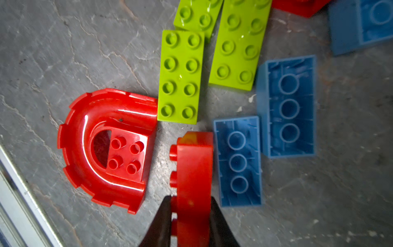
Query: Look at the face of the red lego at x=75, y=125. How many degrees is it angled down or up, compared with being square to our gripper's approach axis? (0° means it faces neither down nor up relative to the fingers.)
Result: 19° up.
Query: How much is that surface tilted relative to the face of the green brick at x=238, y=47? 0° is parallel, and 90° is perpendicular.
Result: 2°.
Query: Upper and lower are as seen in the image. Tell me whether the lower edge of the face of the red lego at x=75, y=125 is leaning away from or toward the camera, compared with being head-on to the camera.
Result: Away.
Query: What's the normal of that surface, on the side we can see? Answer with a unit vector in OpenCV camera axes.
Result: x=-0.01, y=0.14, z=-0.99
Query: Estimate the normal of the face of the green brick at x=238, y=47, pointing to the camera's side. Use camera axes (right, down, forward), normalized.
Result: x=-0.04, y=0.11, z=-0.99
